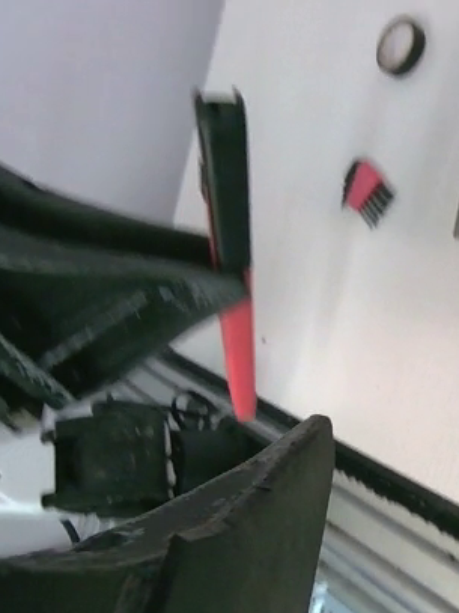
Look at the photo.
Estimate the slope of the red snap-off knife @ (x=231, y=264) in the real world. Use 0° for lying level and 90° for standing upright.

27 degrees

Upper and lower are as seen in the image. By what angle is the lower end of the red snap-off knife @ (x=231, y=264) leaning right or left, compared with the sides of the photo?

5 degrees right

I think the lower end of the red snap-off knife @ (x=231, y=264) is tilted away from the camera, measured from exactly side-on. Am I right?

yes

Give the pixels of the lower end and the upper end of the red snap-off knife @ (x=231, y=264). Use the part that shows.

(x=244, y=420) and (x=218, y=93)

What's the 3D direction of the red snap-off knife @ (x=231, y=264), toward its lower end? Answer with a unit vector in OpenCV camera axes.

[0.06, 0.82, 0.57]

